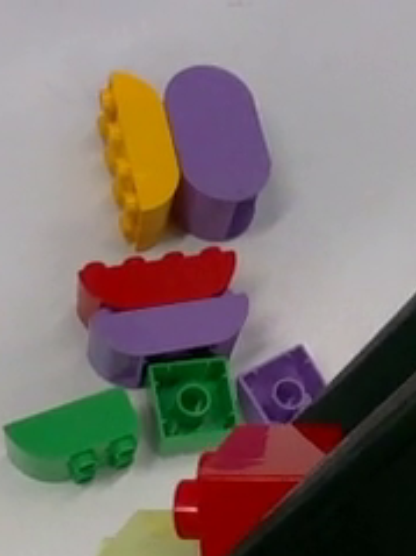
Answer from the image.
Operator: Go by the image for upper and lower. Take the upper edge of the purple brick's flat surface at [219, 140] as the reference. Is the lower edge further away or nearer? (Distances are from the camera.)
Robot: nearer
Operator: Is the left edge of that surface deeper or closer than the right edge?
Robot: closer
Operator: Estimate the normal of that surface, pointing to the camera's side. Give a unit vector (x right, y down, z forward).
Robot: x=0.17, y=-0.48, z=-0.86
